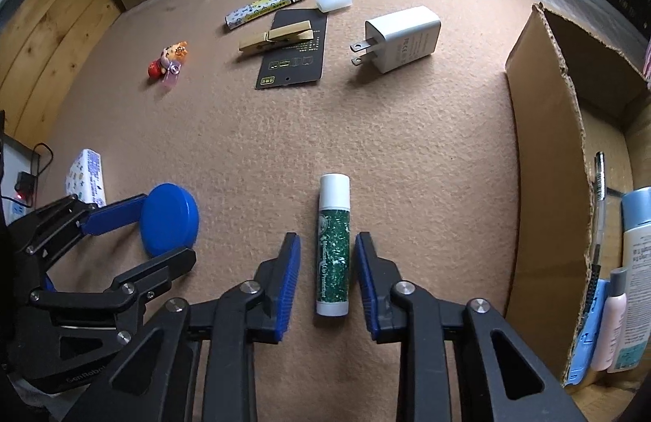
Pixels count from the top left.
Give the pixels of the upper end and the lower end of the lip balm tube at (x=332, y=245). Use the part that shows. (x=334, y=173) and (x=330, y=317)
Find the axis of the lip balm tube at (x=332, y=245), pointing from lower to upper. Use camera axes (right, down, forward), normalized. [0.03, -0.99, 0.15]
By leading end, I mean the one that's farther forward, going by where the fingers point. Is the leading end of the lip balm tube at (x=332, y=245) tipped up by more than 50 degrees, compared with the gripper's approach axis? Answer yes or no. yes
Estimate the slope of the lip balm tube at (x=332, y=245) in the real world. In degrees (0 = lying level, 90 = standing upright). 1 degree
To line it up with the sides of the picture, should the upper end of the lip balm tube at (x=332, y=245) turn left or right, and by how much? turn it left by 2 degrees
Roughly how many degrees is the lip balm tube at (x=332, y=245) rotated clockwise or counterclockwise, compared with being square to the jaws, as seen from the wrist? clockwise by 2 degrees
